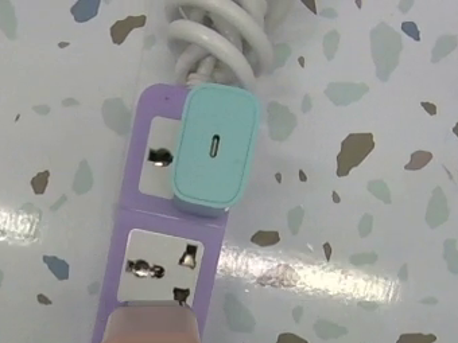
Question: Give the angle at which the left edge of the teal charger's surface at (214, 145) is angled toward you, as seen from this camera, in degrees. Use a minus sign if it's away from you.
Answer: 3

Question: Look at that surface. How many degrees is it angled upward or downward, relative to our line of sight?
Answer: Upward by 12 degrees

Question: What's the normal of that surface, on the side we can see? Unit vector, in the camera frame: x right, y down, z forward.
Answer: (0.08, -0.17, -0.98)

